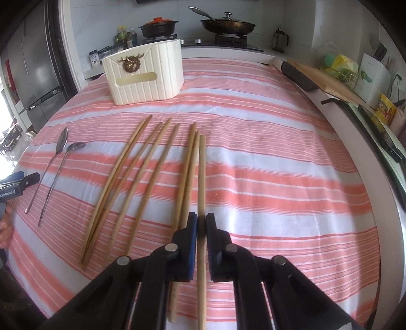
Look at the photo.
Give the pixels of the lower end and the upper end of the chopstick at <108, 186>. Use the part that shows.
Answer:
<81, 263> and <150, 114>
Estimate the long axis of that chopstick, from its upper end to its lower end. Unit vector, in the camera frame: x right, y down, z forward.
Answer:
[-0.15, 0.77, -0.62]
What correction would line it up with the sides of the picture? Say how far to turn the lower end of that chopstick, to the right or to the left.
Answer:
Turn it 25° to the right
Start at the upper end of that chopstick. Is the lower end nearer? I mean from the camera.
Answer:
Yep
